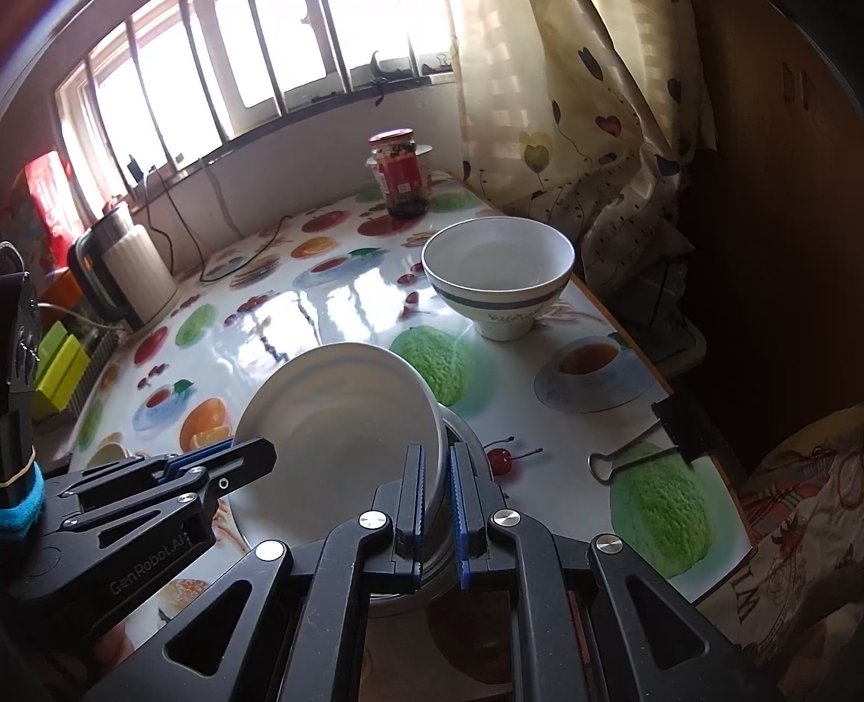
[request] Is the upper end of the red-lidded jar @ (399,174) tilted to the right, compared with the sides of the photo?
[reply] nope
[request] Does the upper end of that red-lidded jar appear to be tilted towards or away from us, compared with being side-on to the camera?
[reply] towards
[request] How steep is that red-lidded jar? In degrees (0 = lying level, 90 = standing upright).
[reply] 89°
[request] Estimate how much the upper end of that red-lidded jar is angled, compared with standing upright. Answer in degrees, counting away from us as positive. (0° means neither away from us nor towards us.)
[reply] 0
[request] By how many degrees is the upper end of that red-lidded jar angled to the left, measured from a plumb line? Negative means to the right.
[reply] 1
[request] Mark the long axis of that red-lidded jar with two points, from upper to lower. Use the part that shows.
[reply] (388,131) and (411,218)
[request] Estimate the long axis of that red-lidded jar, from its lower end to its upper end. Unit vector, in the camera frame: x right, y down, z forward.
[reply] (-0.19, -0.69, -0.70)
